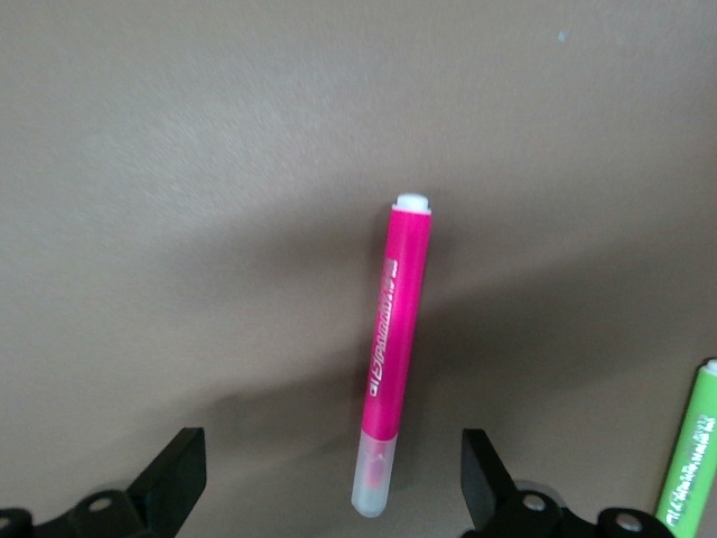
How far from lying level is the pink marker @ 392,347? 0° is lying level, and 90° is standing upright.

2 degrees

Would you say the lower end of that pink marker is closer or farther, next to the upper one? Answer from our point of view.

farther

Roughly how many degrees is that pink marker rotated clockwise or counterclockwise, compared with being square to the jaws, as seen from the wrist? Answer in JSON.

{"direction": "clockwise", "degrees": 8}

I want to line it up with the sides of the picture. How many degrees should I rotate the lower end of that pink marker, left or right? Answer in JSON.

{"turn": "right", "degrees": 8}

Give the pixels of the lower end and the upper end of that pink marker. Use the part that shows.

367,517 and 414,193

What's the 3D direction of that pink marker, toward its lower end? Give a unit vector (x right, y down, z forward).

x=-0.12, y=0.97, z=0.21

